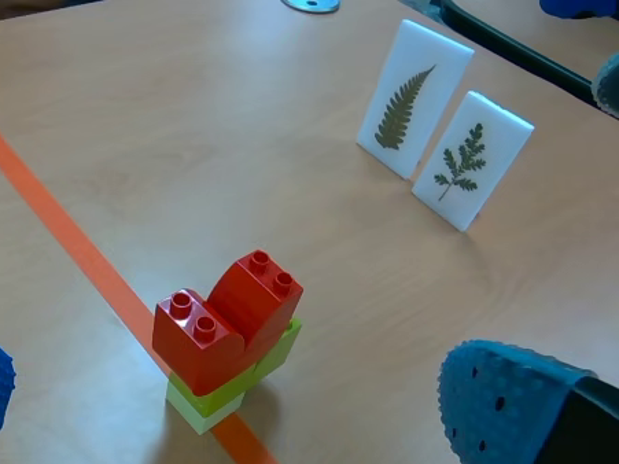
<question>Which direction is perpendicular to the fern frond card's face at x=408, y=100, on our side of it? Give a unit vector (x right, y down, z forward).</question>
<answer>[-0.56, 0.21, -0.80]</answer>
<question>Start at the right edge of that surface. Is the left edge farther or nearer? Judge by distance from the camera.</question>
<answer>Farther</answer>
